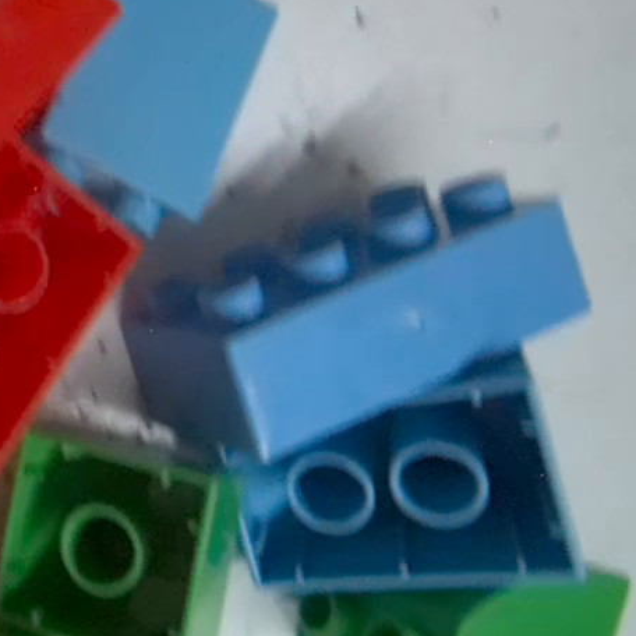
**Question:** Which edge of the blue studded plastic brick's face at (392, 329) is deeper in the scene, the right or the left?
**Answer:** right

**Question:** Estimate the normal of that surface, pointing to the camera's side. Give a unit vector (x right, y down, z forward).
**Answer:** x=0.62, y=0.05, z=-0.79

